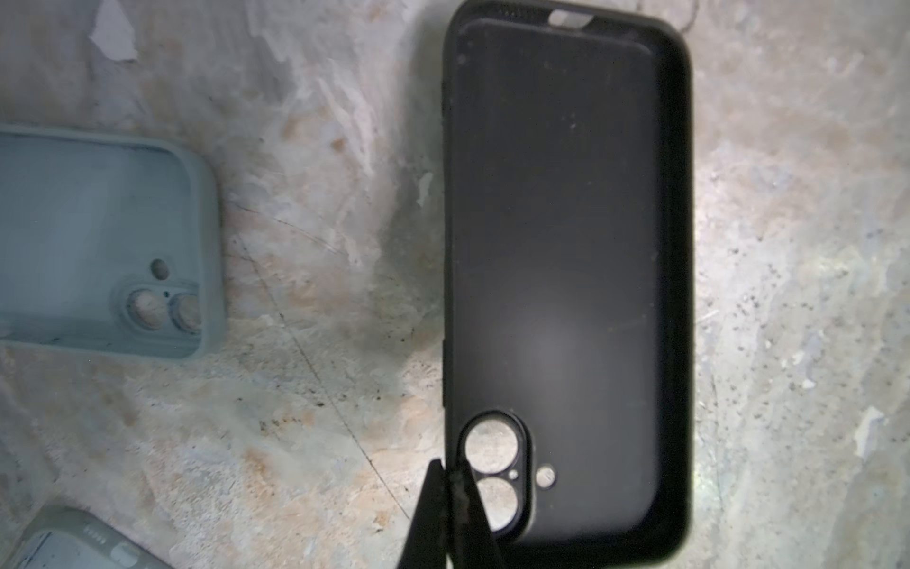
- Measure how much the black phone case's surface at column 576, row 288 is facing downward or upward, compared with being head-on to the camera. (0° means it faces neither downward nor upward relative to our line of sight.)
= 0°
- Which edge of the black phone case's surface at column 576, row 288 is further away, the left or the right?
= right
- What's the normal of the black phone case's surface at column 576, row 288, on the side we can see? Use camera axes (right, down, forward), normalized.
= x=0.14, y=-0.01, z=-0.99
